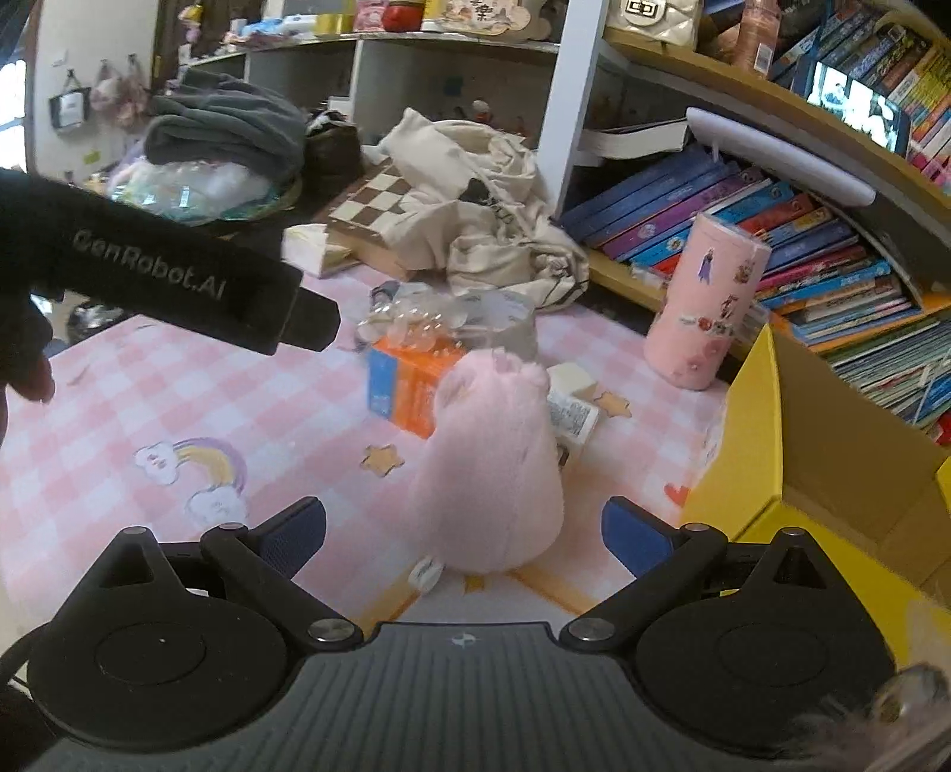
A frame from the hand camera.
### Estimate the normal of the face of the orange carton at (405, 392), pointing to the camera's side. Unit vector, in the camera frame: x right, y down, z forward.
x=-0.39, y=0.44, z=-0.81

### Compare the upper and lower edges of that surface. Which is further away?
The lower edge

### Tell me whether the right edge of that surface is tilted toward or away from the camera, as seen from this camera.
Toward the camera

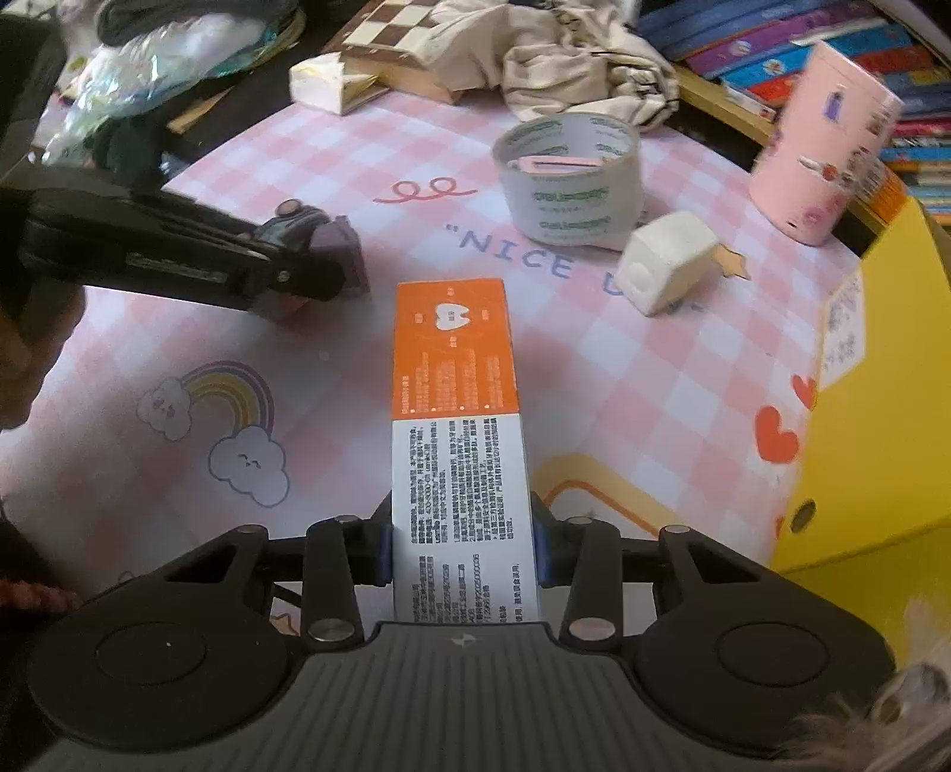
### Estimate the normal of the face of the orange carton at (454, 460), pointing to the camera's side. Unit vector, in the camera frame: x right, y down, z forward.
x=0.01, y=-0.49, z=-0.87

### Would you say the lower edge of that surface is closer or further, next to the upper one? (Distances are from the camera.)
Closer

